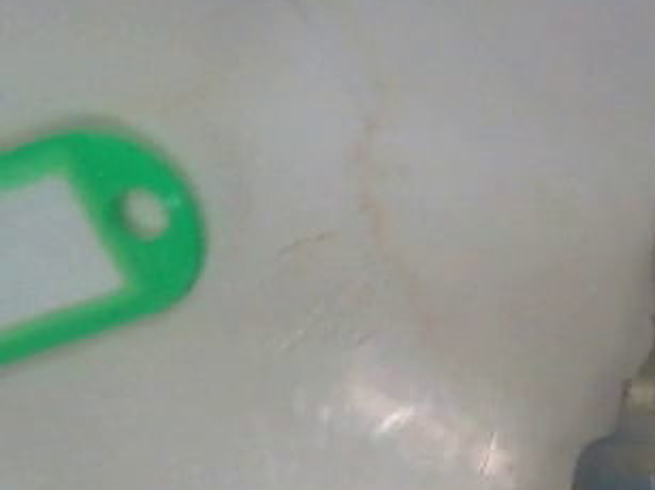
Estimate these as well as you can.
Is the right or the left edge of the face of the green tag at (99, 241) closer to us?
right

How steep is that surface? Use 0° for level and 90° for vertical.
1 degree

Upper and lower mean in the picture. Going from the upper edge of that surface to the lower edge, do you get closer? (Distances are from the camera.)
no

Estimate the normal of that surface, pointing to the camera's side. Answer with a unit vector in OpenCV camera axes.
[-0.42, 0.16, -0.89]

